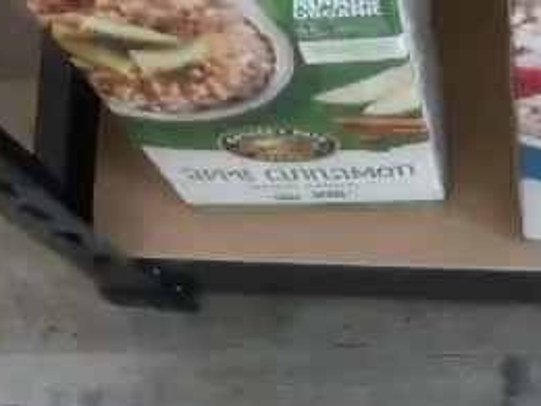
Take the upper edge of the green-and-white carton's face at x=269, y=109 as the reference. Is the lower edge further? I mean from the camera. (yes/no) Yes
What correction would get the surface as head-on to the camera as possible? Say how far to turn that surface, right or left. Turn it 5° right
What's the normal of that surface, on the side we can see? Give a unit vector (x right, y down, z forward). (-0.03, 0.94, -0.34)
